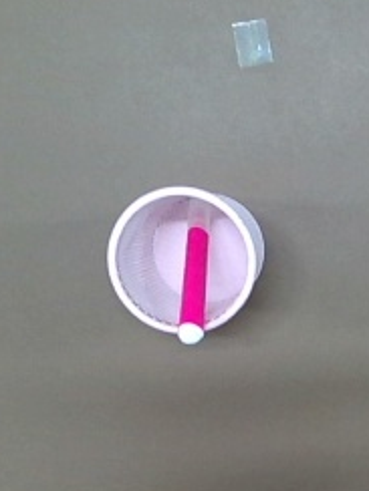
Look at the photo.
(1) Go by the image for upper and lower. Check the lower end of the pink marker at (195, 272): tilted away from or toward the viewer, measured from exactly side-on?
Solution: Toward
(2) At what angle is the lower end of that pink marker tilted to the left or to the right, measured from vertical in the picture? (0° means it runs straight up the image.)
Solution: 3 degrees left
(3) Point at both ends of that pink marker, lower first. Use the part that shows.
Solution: (191, 343) and (200, 200)
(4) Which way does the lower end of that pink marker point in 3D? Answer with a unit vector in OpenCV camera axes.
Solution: [-0.06, 0.64, -0.77]
